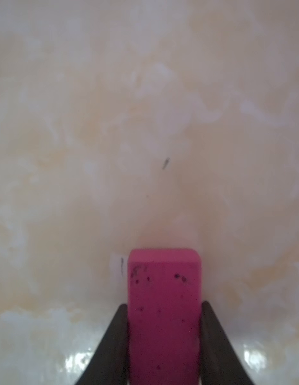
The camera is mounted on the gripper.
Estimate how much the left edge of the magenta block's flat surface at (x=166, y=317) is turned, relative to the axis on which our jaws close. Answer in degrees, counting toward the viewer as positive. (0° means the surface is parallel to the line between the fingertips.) -1
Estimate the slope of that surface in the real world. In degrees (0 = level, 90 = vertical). 2 deg
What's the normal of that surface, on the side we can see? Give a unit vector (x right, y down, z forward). (-0.06, 0.04, -1.00)
